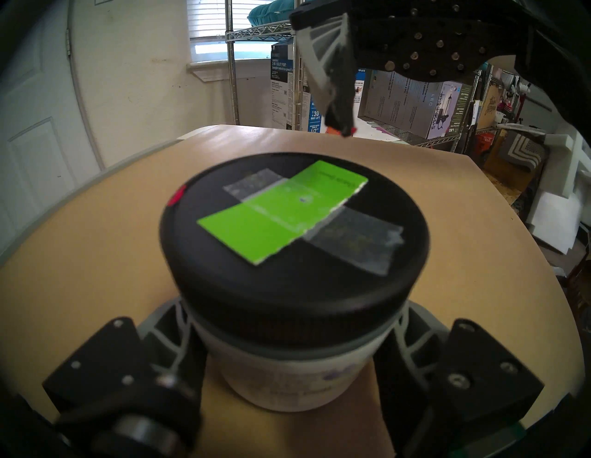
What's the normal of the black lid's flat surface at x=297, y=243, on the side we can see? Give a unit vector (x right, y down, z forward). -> x=0.04, y=-0.73, z=-0.68
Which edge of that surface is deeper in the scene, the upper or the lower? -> upper
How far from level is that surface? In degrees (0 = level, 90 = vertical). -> 4°
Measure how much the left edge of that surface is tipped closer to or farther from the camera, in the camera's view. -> closer by 3°
